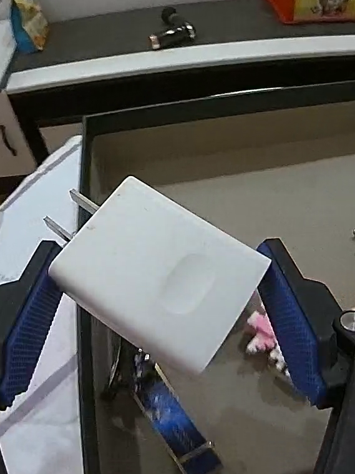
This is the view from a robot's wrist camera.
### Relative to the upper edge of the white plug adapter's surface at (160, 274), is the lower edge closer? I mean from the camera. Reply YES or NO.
YES

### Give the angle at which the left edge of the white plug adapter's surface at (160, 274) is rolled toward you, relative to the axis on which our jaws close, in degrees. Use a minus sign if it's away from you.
2

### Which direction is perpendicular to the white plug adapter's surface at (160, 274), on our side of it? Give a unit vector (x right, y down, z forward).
(0.09, -0.40, -0.91)

